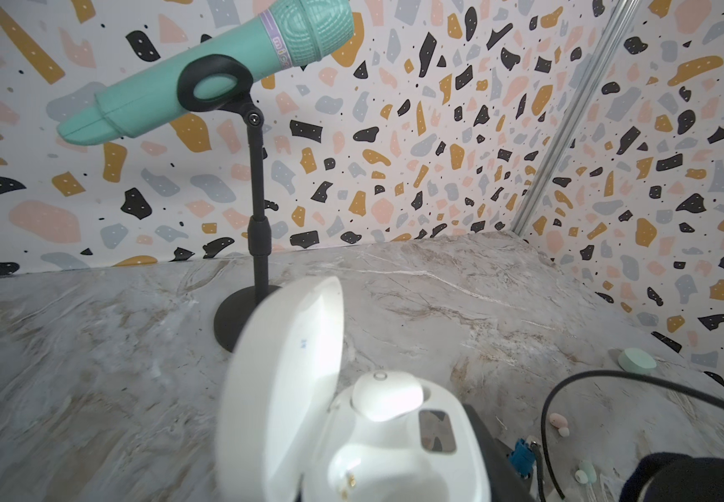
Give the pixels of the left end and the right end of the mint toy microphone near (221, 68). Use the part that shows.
(64, 139) and (350, 10)
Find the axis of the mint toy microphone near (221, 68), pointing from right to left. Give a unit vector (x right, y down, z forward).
x=-0.89, y=0.45, z=0.00
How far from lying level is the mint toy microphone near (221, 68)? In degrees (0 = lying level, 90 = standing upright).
31 degrees
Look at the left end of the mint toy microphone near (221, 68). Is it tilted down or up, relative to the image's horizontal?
Down
